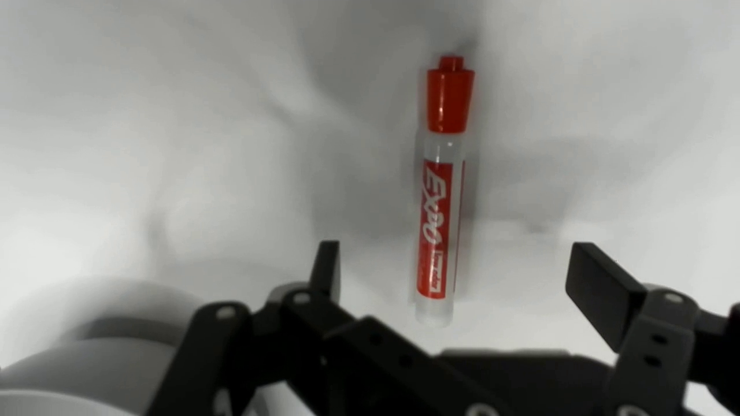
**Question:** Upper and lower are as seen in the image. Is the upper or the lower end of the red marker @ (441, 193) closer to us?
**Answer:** upper

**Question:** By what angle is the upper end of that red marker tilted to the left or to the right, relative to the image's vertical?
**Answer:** 5 degrees right

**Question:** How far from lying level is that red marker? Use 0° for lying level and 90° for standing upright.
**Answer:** 6 degrees

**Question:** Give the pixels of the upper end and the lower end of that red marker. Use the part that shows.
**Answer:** (453, 56) and (430, 325)

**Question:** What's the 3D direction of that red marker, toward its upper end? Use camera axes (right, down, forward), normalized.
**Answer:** x=0.03, y=-0.95, z=-0.32

